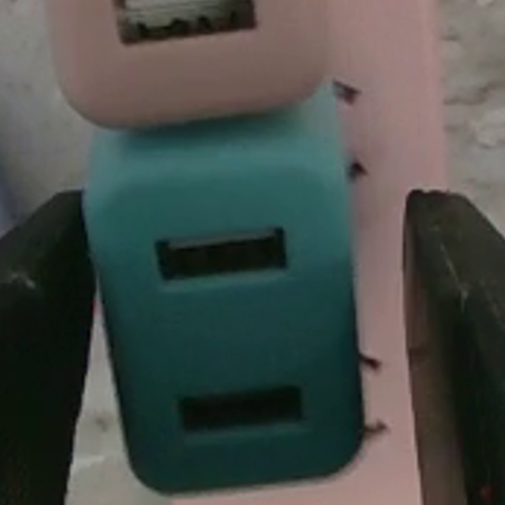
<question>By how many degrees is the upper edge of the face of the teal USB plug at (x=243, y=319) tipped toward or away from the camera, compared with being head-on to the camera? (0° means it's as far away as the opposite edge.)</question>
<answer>31 degrees toward</answer>
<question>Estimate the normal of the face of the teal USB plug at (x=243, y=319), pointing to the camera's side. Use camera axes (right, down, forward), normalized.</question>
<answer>(0.02, 0.47, -0.88)</answer>
